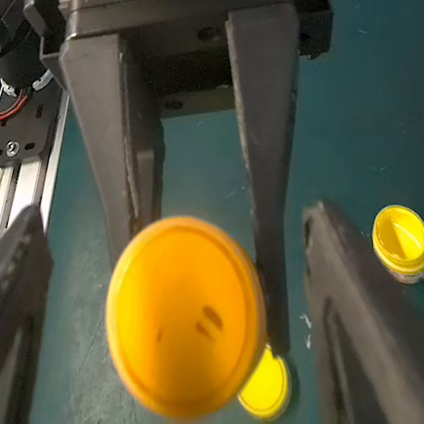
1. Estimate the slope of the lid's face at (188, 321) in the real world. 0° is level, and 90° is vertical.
31°
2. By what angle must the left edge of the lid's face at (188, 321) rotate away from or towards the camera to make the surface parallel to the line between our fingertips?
turn it towards the camera by 3°
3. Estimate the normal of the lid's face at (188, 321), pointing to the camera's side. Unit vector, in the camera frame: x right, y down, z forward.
(0.03, 0.03, -1.00)
